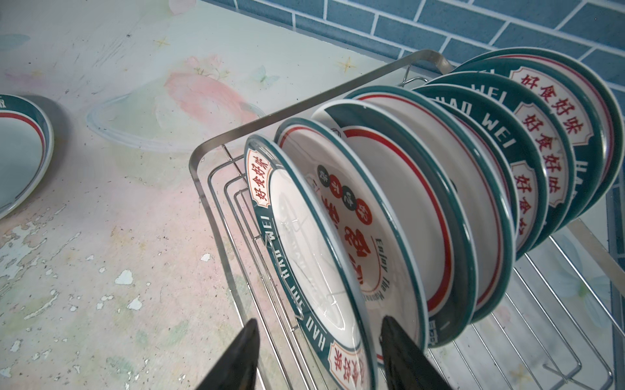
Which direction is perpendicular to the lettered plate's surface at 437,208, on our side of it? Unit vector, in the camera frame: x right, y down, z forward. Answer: (-0.77, 0.29, -0.56)
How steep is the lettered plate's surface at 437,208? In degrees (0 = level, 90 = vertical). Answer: 65 deg.
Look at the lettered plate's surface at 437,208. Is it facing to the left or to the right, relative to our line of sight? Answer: To the left.
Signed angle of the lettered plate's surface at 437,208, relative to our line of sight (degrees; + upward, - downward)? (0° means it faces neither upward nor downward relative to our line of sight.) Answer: -21
